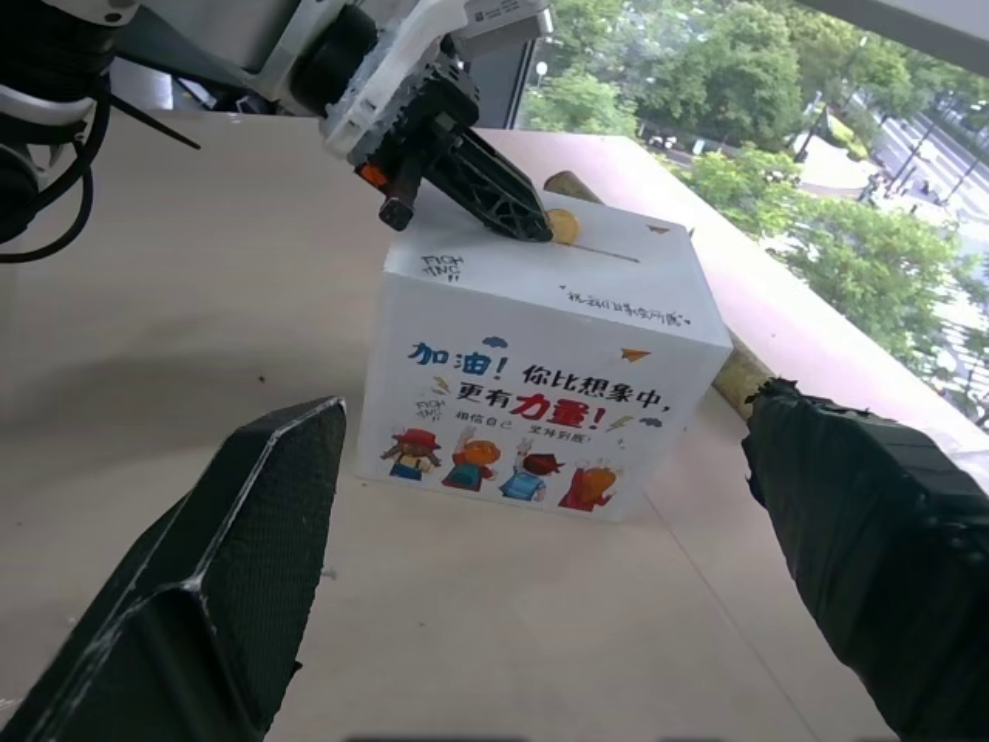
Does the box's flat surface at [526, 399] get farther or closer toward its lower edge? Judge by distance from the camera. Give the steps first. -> Normal (right, down, forward): x=-0.02, y=0.60, z=-0.80
Result: farther
